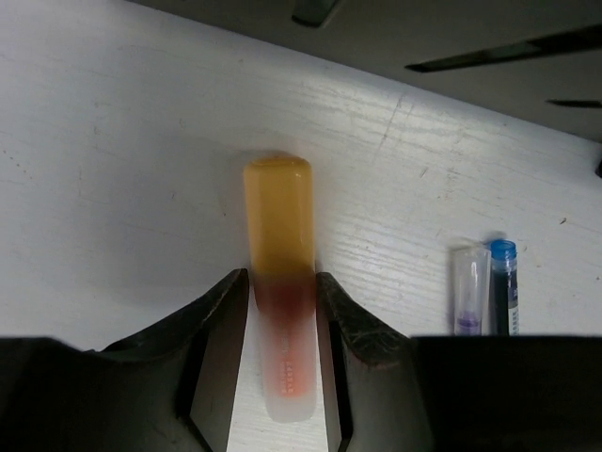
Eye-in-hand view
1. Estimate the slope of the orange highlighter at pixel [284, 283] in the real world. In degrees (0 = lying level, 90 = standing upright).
2°
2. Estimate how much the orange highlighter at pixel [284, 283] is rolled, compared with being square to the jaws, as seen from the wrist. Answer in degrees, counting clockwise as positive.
-1
